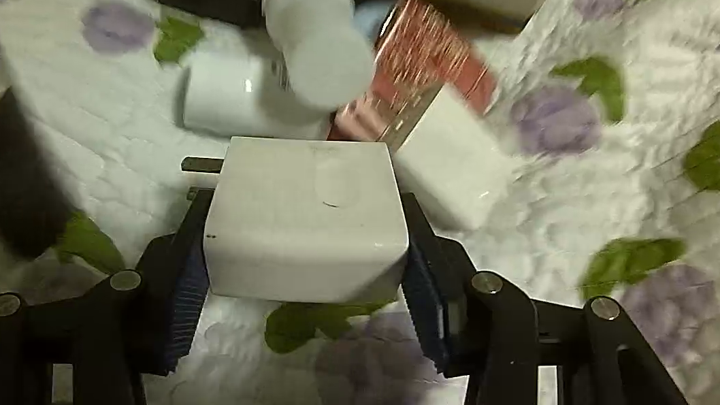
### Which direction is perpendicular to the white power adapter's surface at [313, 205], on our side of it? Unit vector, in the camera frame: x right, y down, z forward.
[0.11, -0.69, -0.72]

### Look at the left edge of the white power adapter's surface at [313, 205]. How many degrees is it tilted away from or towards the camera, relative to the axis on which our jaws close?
Towards the camera by 1 degree

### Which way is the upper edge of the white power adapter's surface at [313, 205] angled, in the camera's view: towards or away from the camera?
Away from the camera

